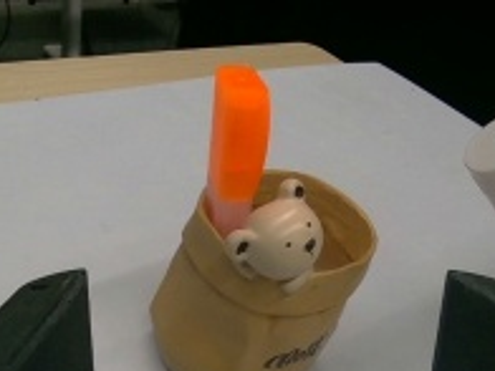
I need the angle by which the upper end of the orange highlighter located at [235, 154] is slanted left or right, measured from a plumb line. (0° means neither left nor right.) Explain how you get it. Ends: upper [247, 66]; lower [225, 236]
Axis, lower to upper (right, down, forward): [0.13, -0.86, -0.49]
Up: [0.25, -0.81, -0.53]
Result: 7 deg left
